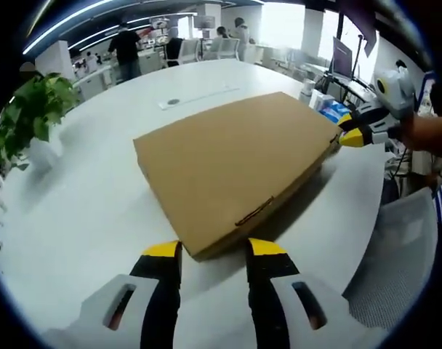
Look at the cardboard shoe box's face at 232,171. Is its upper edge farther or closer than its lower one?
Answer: Farther
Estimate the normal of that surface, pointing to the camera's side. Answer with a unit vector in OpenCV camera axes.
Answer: [0.03, -0.61, -0.79]
